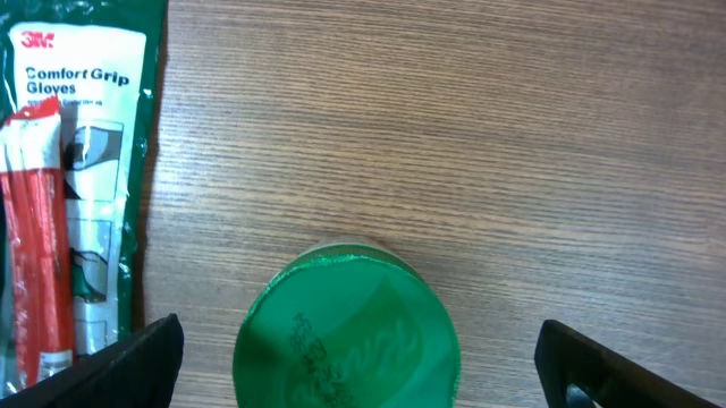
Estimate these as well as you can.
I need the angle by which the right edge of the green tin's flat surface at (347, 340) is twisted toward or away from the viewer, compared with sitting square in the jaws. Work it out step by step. Normal (right, down, forward): [0.05, 0.06, -1.00]
Line between the fingertips: [1.00, 0.01, 0.00]
Result: 2 degrees away from the viewer
